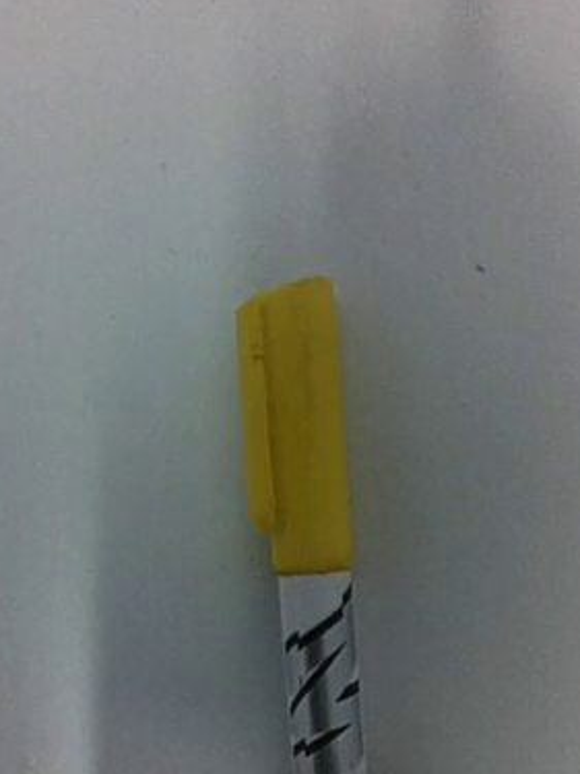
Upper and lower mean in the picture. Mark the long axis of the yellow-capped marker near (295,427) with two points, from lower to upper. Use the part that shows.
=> (309,573) and (282,280)
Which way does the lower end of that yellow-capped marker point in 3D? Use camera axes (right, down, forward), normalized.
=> [0.09, 0.98, -0.16]
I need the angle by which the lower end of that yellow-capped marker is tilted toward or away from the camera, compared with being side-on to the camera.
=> 6° toward
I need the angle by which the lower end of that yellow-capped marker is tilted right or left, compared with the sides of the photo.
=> 5° right
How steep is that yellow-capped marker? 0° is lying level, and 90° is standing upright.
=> 4°
